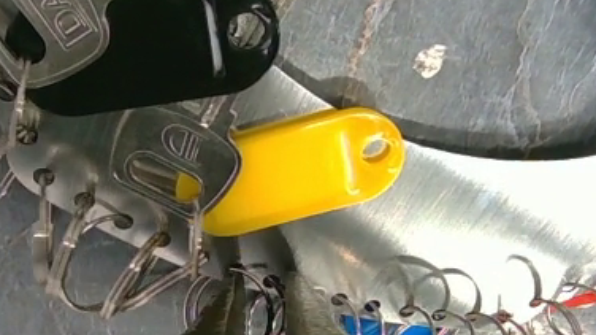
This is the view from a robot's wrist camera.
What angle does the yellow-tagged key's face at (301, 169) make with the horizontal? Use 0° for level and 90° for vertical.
9 degrees
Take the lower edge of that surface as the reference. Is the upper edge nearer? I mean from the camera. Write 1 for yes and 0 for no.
1
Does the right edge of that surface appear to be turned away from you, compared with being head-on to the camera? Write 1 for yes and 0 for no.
1
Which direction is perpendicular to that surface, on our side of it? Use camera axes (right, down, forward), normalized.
x=0.23, y=0.35, z=-0.91
